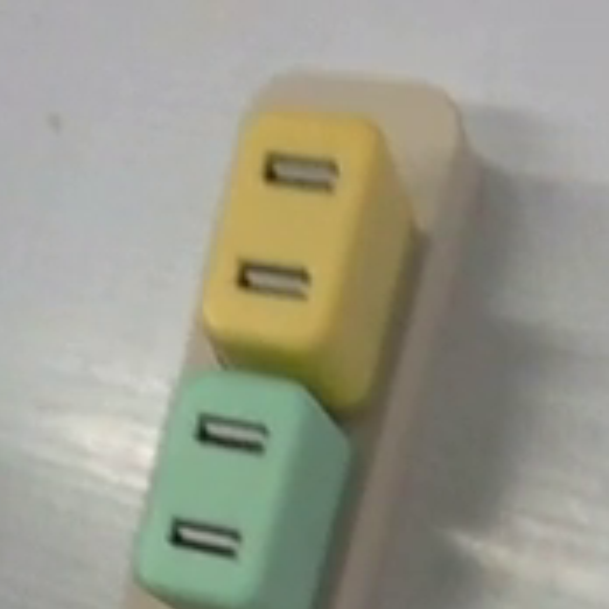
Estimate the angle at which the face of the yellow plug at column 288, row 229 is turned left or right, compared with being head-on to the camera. 17° left
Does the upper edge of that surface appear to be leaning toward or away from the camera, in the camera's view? away from the camera
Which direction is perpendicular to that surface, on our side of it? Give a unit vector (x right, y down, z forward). x=-0.26, y=-0.33, z=-0.91
